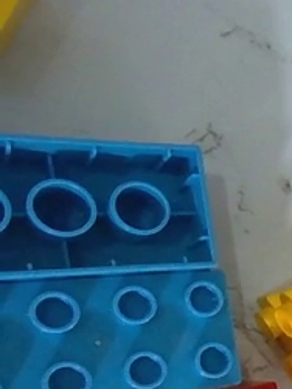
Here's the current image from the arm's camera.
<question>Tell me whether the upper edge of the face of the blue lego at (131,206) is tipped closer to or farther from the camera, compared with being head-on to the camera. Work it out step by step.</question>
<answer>Normal (right, down, forward): (0.13, -0.28, -0.95)
Result: farther</answer>
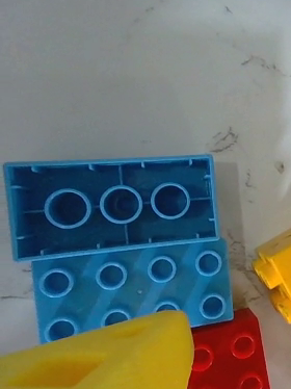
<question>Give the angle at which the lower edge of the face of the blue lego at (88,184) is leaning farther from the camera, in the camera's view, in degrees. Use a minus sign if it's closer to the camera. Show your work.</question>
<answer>Normal (right, down, forward): (-0.03, -0.04, -1.00)
Result: -4</answer>
